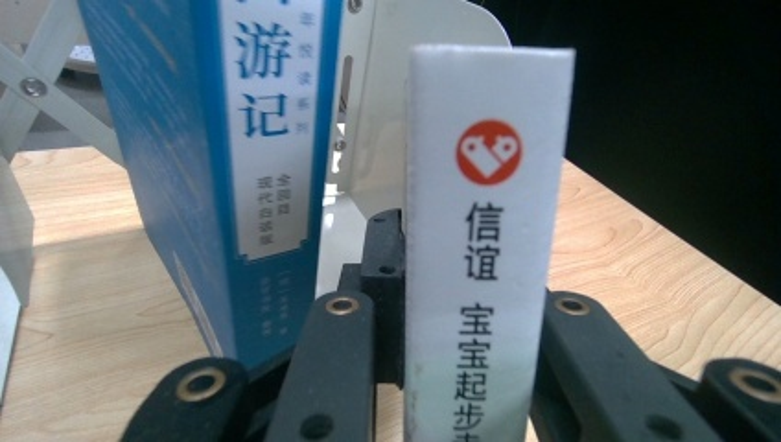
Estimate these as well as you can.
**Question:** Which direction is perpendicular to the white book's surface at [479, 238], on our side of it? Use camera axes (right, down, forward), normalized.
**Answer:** x=-0.04, y=0.33, z=-0.94

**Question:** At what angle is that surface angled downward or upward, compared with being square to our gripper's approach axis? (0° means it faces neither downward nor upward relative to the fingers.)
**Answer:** 2° down.

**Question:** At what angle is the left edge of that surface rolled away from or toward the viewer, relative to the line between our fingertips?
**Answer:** 2° away.

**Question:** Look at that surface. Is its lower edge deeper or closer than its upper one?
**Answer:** Deeper.

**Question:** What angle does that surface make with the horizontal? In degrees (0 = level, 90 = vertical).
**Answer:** 71°.

